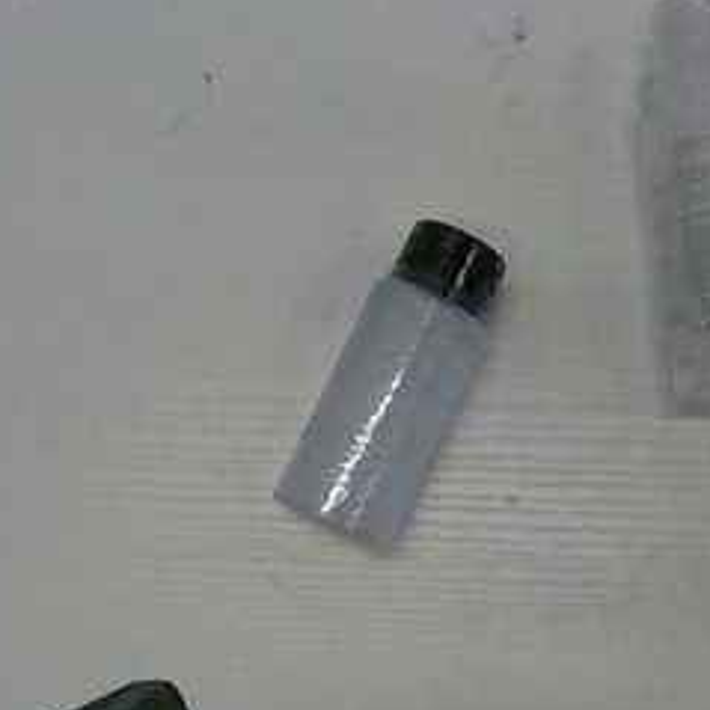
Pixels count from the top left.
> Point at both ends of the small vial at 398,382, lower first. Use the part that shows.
329,527 and 468,234
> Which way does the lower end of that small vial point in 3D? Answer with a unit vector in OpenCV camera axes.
x=-0.43, y=0.88, z=-0.18
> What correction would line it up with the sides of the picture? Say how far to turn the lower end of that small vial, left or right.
Turn it 25° right.
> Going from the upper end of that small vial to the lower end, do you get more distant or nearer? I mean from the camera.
Nearer.
